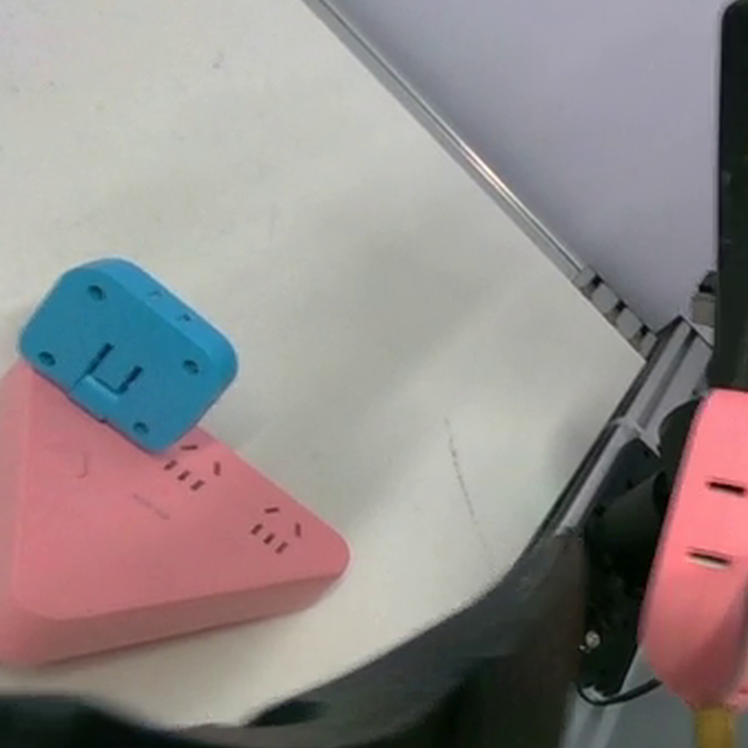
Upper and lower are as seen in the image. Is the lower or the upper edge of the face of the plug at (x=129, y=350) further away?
lower
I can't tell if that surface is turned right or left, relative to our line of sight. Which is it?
left
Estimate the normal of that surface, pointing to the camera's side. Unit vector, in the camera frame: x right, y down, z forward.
[-0.32, 0.35, -0.88]
